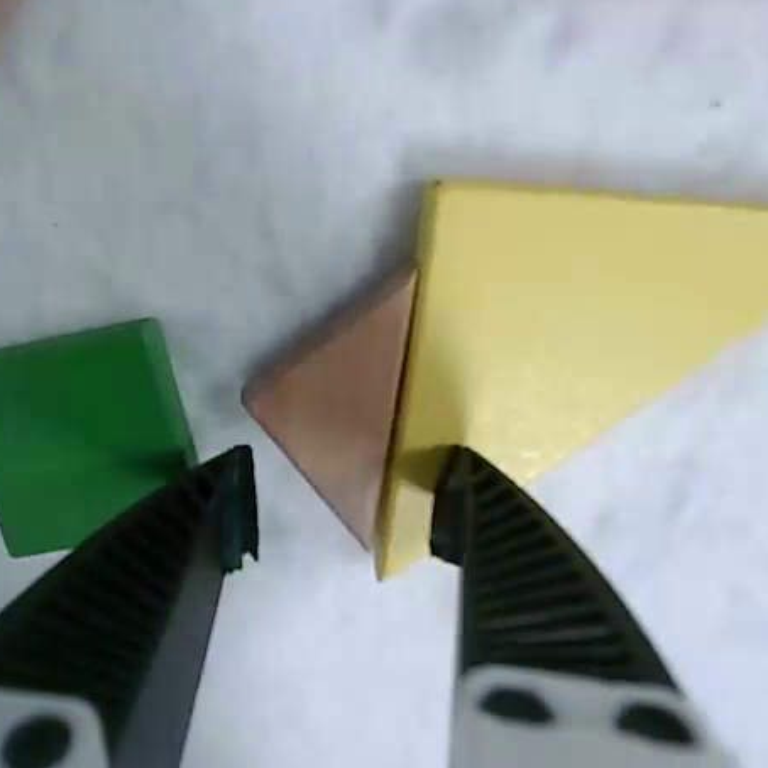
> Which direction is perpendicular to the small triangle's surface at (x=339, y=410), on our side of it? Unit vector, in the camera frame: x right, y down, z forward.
[0.12, 0.37, -0.92]
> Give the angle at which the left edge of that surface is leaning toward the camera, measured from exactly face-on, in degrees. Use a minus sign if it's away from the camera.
4
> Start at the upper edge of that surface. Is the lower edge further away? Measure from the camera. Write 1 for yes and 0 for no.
1
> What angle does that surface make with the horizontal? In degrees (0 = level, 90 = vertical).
3 degrees
